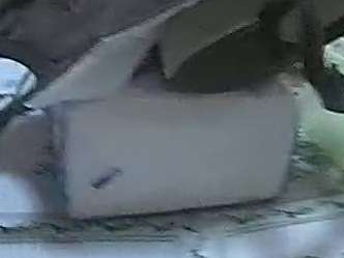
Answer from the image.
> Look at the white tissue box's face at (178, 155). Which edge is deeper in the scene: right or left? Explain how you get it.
Normal (right, down, forward): (0.18, 0.57, -0.80)
Result: Right
